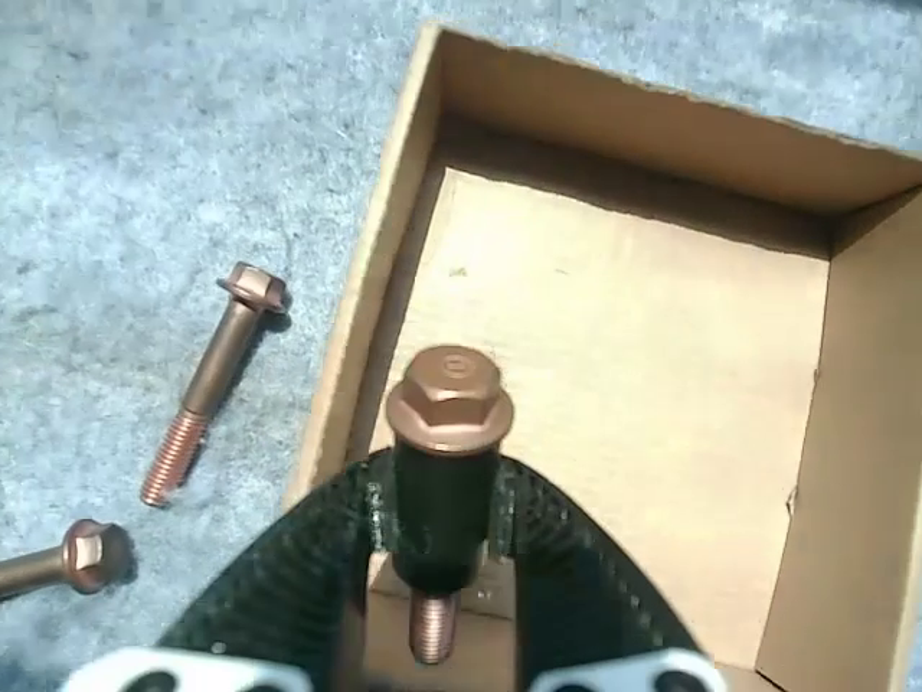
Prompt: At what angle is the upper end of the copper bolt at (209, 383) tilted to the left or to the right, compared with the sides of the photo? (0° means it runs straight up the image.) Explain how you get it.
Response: Ends: upper (265, 271); lower (149, 504)
Result: 26 deg right.

